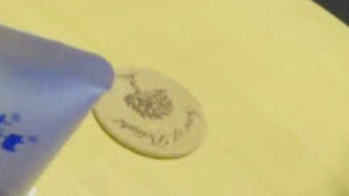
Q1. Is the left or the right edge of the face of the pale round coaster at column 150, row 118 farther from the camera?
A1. Right.

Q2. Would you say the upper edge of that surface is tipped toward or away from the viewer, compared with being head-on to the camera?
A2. Away.

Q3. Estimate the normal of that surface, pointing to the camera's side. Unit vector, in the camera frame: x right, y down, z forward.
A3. x=0.38, y=-0.68, z=-0.63

